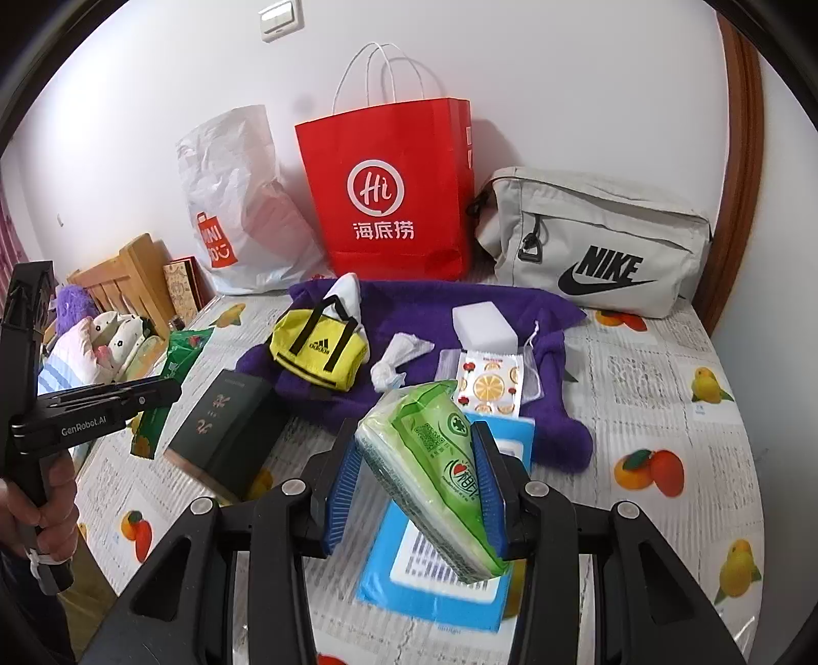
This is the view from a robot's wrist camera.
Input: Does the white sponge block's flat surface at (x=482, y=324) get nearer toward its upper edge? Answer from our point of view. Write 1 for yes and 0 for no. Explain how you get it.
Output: Normal (right, down, forward): [-0.21, -0.80, -0.56]
Result: 0
